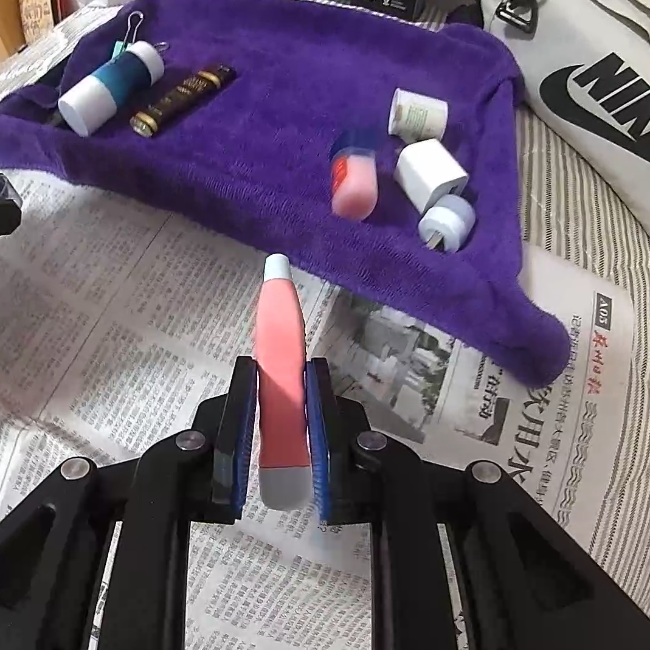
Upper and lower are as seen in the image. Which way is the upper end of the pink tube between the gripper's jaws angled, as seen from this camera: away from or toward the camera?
away from the camera
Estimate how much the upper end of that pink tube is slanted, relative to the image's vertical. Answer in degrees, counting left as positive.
2
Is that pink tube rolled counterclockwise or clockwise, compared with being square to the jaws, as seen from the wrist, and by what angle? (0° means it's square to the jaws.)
counterclockwise by 3 degrees
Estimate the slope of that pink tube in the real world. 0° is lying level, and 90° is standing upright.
4 degrees
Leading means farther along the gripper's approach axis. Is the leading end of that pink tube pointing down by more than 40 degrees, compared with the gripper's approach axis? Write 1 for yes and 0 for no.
0
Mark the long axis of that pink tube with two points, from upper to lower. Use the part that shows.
column 277, row 254 and column 287, row 510
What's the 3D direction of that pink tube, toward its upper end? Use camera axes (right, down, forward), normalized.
[-0.08, -0.95, 0.29]
